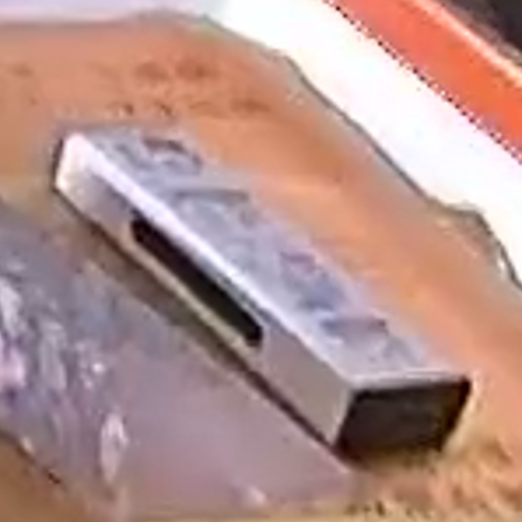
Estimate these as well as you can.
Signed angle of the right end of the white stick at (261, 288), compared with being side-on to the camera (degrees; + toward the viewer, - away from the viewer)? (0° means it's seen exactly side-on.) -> 37
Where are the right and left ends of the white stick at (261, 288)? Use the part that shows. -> (444, 450) and (72, 132)
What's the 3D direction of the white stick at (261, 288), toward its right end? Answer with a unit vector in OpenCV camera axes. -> x=0.62, y=0.51, z=-0.59
